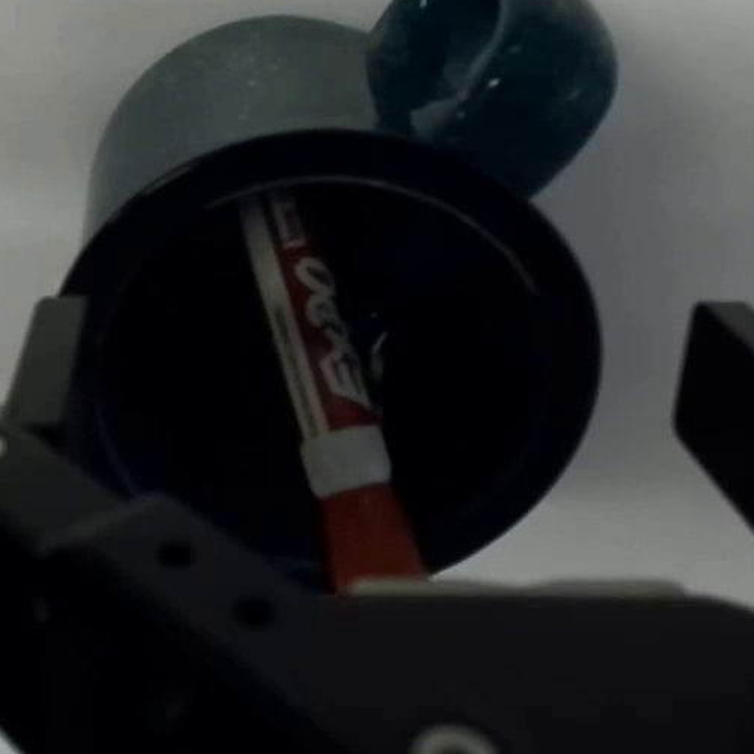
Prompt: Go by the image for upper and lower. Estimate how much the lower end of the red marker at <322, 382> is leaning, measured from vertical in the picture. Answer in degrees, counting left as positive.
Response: -17

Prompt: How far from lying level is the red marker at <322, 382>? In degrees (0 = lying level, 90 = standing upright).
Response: 44°

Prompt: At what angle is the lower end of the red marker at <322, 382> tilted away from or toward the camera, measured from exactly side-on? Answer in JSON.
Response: {"direction": "toward", "degrees": 10}

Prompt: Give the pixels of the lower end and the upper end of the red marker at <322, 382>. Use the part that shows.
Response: <383, 587> and <266, 191>

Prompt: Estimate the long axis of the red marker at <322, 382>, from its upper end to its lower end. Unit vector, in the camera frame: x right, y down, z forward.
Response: (0.28, 0.94, -0.16)

